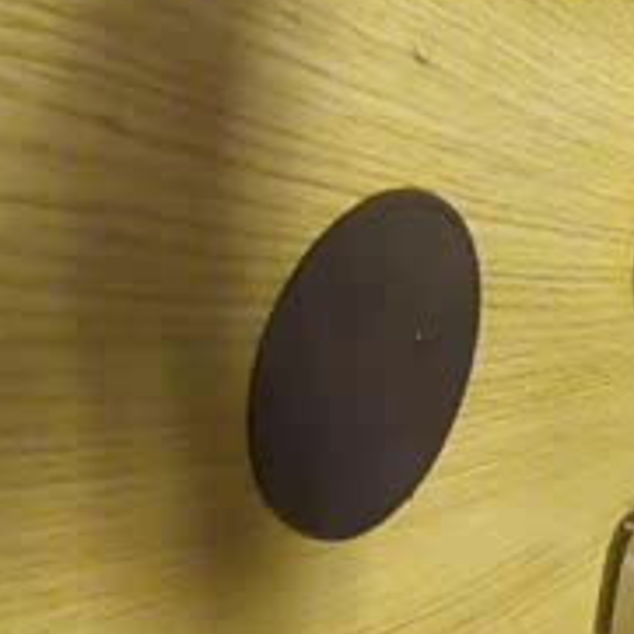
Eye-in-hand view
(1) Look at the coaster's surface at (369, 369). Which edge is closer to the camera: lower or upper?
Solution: The upper edge.
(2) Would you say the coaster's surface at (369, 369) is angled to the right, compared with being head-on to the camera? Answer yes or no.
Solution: Yes.
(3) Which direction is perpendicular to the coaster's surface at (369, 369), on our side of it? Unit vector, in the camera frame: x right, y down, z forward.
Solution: x=0.76, y=0.25, z=-0.59
